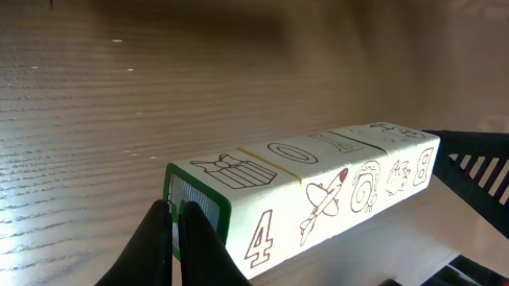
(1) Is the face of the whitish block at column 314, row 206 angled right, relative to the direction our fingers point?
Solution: Yes
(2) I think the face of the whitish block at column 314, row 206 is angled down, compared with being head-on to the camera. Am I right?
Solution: Yes
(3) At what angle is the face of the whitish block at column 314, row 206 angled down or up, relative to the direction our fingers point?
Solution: 12 degrees up
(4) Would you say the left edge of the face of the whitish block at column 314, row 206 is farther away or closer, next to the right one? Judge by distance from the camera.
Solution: Closer
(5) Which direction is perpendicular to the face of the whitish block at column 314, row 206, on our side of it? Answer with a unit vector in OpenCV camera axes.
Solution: (0.72, 0.30, -0.62)
